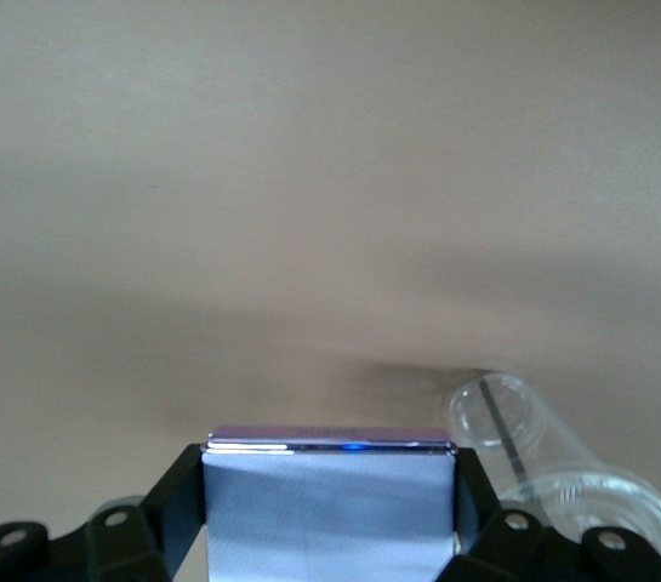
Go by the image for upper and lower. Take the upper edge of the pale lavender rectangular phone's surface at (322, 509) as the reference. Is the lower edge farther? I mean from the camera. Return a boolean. True
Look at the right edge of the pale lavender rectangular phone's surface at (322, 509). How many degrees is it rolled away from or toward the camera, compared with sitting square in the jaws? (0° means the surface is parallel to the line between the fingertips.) Toward the camera by 1 degree
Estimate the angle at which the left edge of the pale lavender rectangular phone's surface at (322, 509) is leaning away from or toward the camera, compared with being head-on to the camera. Away from the camera by 6 degrees
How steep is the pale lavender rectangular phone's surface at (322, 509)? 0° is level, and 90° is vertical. 7 degrees
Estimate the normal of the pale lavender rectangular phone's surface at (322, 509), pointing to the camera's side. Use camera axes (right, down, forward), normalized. (-0.08, 0.11, -0.99)
